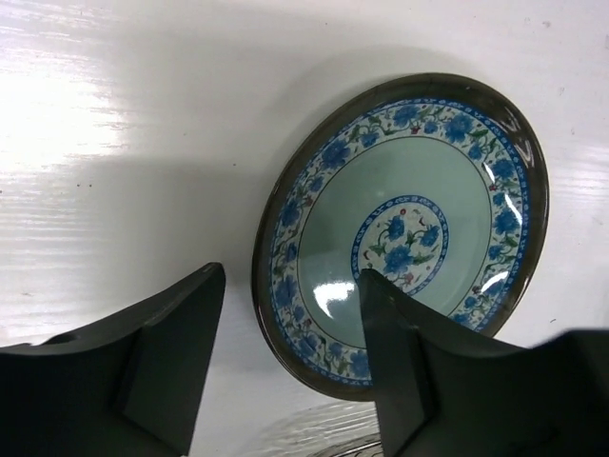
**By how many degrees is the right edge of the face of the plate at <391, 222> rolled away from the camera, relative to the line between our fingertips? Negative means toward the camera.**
21

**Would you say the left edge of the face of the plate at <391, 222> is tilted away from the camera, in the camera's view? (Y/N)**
N

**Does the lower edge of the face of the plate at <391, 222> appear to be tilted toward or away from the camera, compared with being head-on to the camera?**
away

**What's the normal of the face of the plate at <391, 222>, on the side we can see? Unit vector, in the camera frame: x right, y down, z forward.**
x=0.35, y=0.30, z=-0.89

